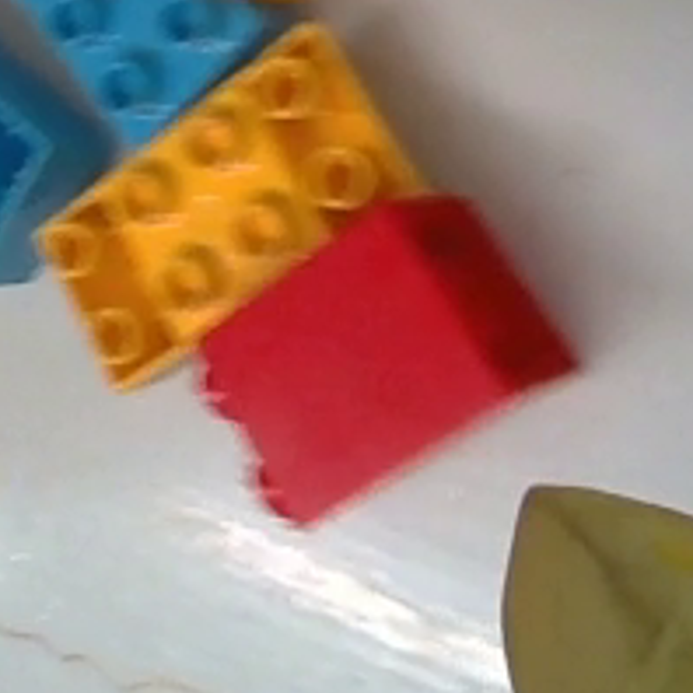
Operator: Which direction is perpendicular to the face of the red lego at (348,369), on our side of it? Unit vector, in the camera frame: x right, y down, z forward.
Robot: x=-0.45, y=0.10, z=-0.89
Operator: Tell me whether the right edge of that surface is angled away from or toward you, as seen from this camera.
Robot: Toward
